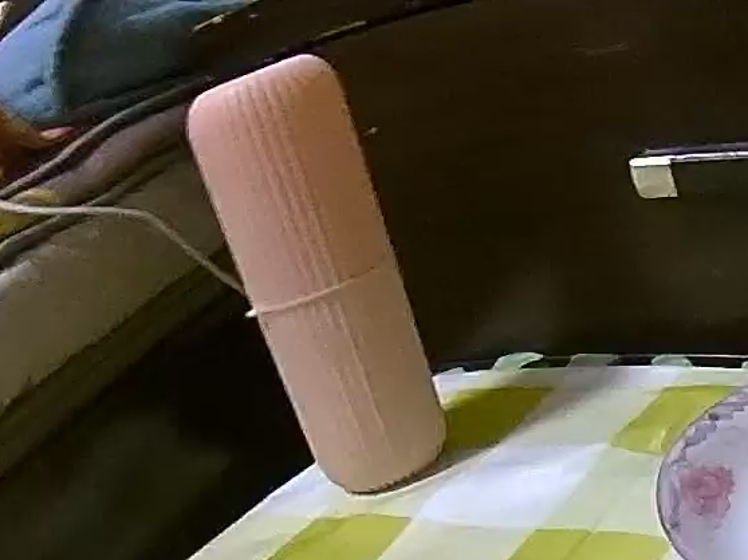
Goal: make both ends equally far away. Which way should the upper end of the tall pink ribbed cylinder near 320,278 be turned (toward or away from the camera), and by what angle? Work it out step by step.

Ends: upper 250,72; lower 396,487
Axis, lower to upper (right, down, forward): [-0.32, -0.93, -0.21]
Result: Turn it away from the camera by 11°

